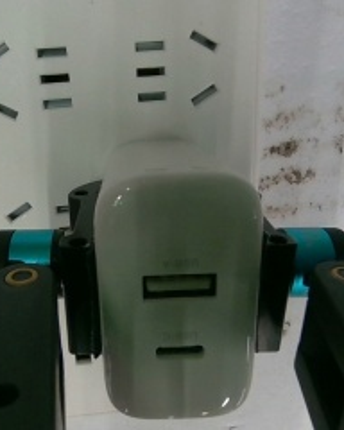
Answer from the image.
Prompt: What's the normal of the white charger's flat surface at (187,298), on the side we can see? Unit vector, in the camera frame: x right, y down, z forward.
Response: [0.13, 0.28, -0.95]

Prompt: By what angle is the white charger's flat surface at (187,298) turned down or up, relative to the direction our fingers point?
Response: 2 degrees up

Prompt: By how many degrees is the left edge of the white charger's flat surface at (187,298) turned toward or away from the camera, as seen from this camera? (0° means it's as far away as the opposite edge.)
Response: 10 degrees toward the camera

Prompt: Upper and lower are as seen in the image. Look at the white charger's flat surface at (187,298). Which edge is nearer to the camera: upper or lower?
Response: the upper edge

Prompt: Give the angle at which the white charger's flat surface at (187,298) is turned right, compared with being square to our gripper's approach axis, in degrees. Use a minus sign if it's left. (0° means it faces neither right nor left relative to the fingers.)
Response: 0

